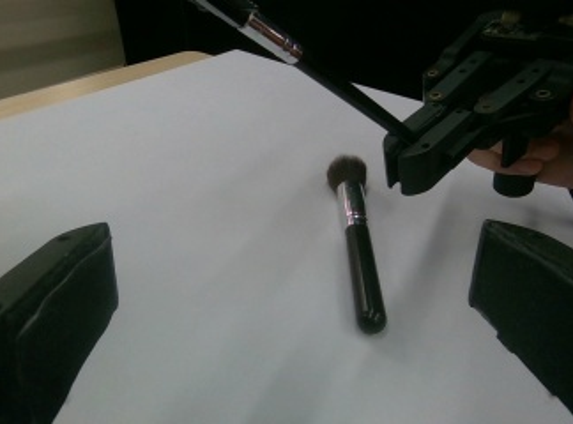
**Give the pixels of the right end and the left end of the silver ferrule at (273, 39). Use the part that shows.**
(300, 58) and (245, 19)

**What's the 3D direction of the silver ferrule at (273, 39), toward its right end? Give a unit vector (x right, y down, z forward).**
x=0.67, y=0.20, z=0.72

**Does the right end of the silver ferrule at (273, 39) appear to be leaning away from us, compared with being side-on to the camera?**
Yep.

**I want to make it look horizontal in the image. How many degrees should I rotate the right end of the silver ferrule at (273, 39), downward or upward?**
Turn it 35 degrees up.

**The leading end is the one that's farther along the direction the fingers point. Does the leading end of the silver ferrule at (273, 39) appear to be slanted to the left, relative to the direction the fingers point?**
Nope.

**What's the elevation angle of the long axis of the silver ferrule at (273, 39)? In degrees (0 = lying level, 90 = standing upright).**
31 degrees.

